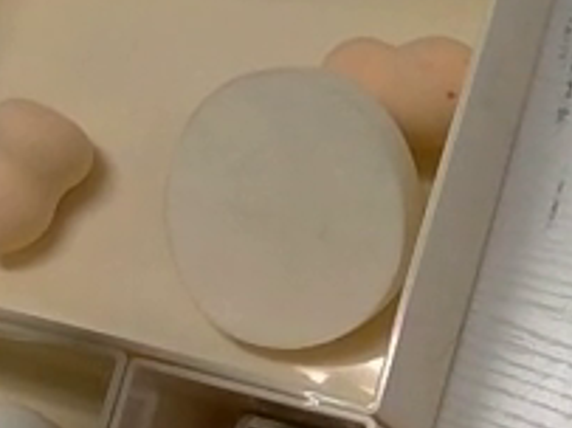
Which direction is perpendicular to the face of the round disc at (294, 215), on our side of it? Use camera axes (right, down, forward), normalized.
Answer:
[-0.49, 0.02, -0.87]
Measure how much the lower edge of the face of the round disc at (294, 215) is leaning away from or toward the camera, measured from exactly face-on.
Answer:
away from the camera by 1 deg
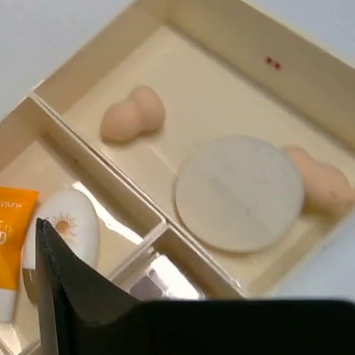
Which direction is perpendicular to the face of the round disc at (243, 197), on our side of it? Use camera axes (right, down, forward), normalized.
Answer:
[-0.24, -0.11, -0.96]
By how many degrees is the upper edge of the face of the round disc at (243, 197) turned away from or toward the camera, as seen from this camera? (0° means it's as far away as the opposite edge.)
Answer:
away from the camera by 4 deg
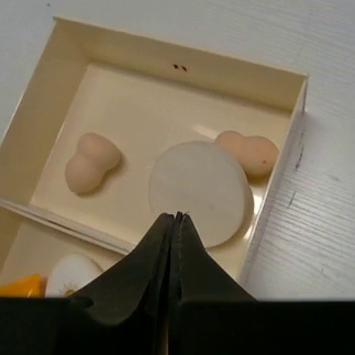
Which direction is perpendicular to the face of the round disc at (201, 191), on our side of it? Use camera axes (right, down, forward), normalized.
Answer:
[-0.46, 0.11, -0.88]
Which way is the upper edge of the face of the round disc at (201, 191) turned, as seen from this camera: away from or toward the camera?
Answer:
toward the camera
